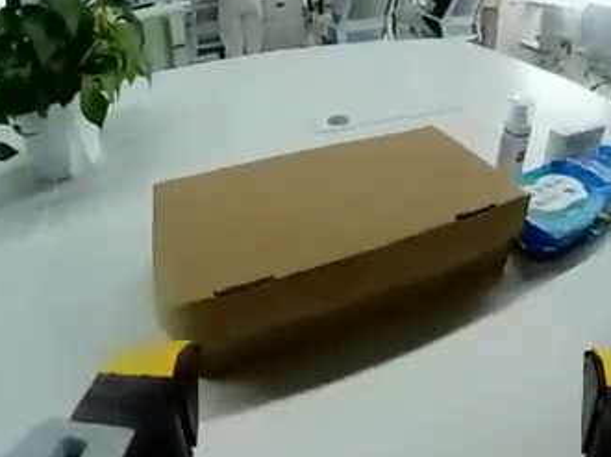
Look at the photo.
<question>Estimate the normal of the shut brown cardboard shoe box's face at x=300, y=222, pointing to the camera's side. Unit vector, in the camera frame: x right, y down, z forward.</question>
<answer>(-0.09, -0.77, -0.63)</answer>
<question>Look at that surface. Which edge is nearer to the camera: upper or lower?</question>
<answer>the lower edge</answer>
